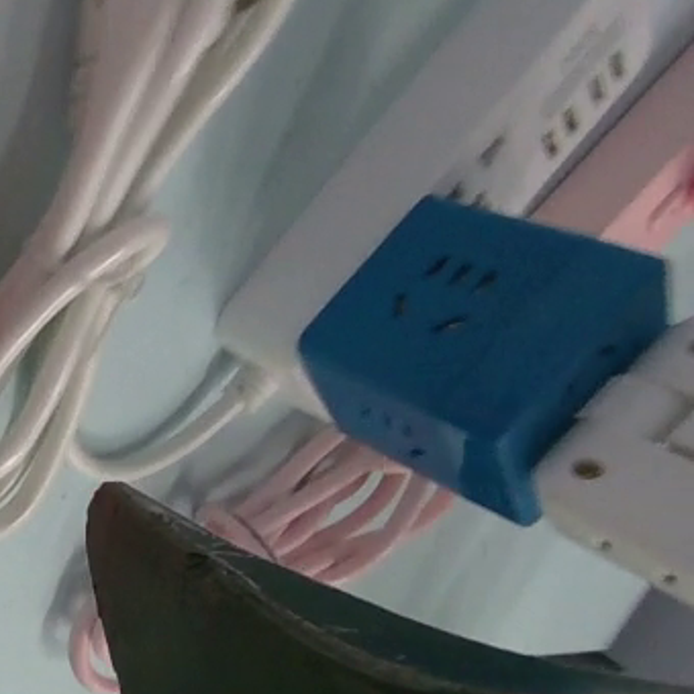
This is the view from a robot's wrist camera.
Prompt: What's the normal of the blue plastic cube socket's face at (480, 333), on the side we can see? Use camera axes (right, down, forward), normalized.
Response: [-0.22, -0.49, -0.84]

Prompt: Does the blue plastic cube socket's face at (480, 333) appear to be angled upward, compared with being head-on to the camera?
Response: Yes.

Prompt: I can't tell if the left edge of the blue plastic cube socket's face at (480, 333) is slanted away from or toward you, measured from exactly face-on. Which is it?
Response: Away.

